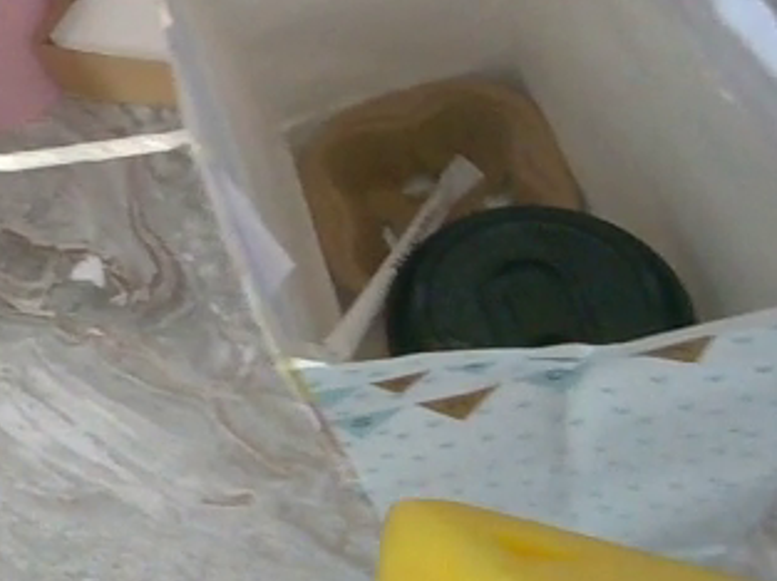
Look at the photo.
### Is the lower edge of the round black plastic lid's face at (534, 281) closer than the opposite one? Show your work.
Normal (right, down, forward): x=-0.06, y=-0.50, z=-0.87
Result: yes

